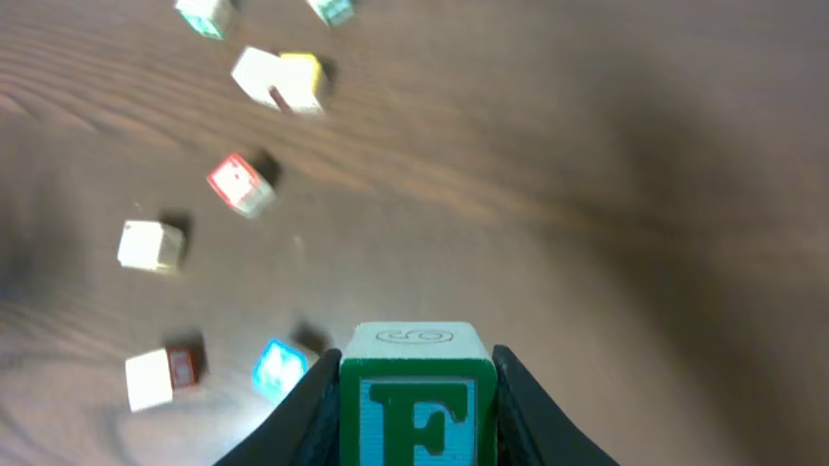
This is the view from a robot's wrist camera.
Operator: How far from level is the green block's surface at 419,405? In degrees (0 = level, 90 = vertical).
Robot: 12 degrees.
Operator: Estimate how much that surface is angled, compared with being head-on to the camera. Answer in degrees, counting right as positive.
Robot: 3
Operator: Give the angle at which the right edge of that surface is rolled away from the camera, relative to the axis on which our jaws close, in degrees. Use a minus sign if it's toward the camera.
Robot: 2
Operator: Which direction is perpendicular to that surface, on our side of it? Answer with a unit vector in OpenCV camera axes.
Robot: [0.05, -0.06, -1.00]
